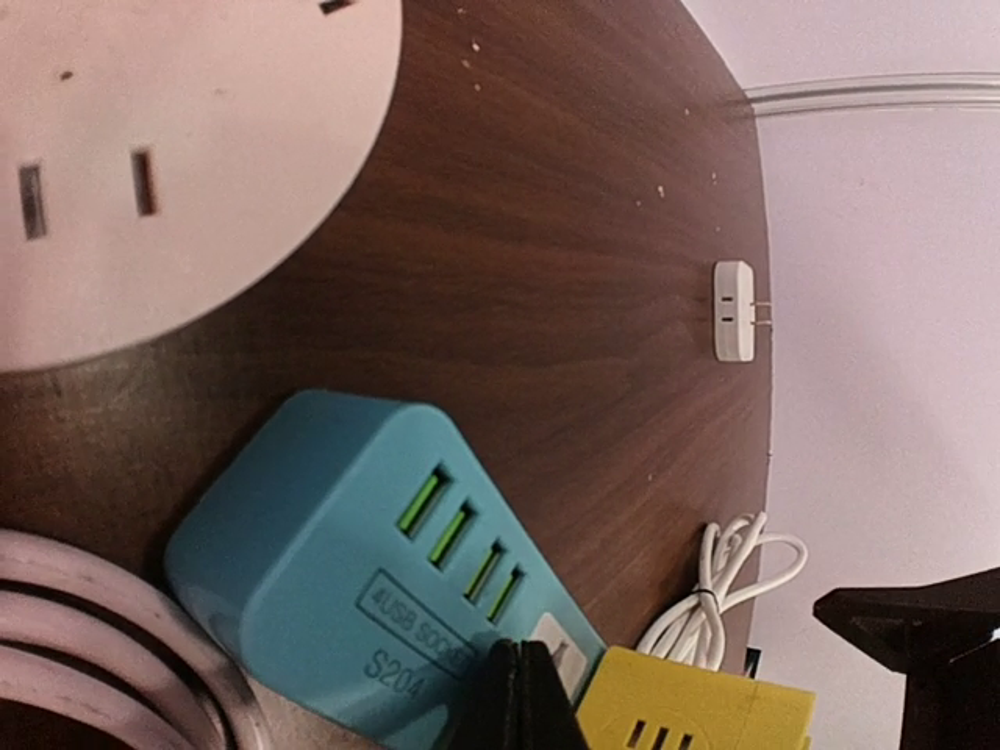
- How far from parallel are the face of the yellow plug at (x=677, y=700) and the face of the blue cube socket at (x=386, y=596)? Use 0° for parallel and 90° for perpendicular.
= 89 deg
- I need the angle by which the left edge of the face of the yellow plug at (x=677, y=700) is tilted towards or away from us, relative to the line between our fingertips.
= 22 deg away from us
